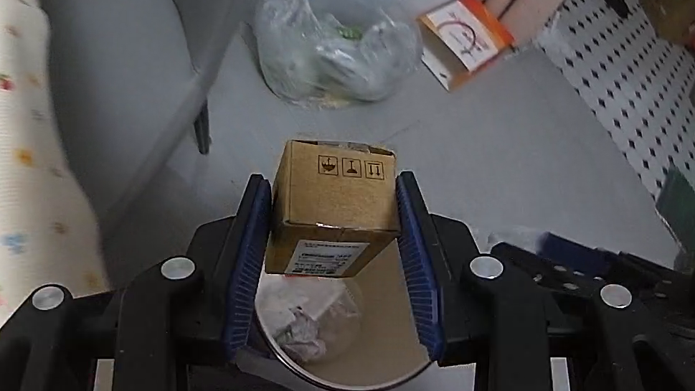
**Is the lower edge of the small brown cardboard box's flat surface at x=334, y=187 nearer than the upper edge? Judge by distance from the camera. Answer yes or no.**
Yes.

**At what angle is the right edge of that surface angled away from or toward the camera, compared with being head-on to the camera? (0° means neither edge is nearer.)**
Away from the camera by 13 degrees.

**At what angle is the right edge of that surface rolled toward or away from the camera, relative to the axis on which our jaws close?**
Away from the camera by 11 degrees.

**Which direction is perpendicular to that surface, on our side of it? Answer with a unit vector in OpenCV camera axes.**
[0.24, -0.35, -0.91]

